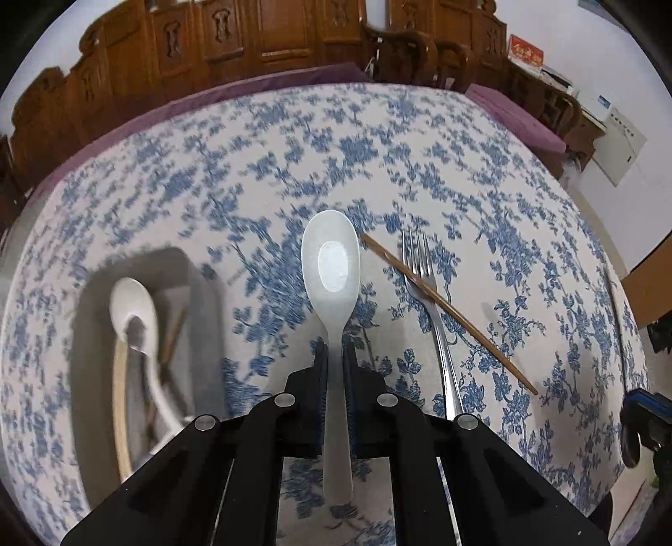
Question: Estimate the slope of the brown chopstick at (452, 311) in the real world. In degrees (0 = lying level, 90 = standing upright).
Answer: 1°

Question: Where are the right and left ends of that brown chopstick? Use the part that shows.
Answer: (537, 394) and (360, 234)

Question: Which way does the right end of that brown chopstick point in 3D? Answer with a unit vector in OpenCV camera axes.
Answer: [0.70, 0.63, -0.33]

